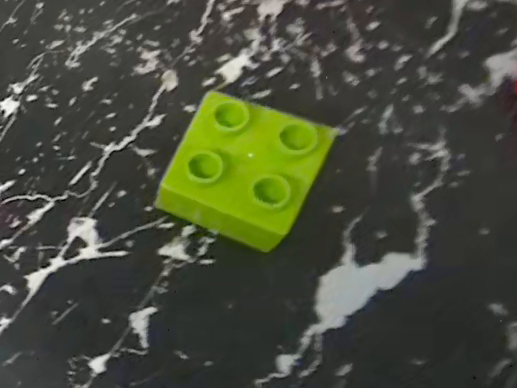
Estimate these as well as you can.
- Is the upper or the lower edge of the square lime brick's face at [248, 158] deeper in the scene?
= The upper edge
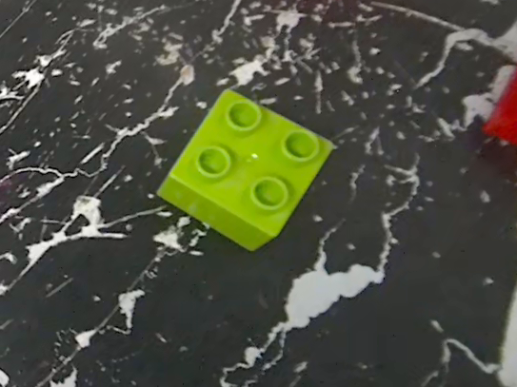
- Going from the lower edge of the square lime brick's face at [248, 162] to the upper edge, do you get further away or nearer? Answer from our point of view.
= Further away
